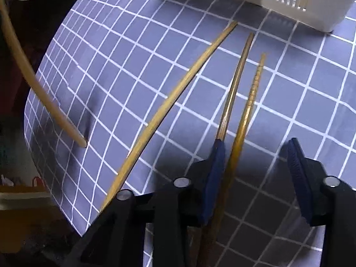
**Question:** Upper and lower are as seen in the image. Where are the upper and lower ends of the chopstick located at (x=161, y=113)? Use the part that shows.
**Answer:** (x=236, y=21) and (x=102, y=213)

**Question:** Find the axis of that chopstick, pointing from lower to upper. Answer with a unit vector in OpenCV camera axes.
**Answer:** (0.58, -0.79, -0.21)

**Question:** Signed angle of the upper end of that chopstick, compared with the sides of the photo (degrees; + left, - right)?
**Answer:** -35

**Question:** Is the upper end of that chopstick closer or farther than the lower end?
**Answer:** closer

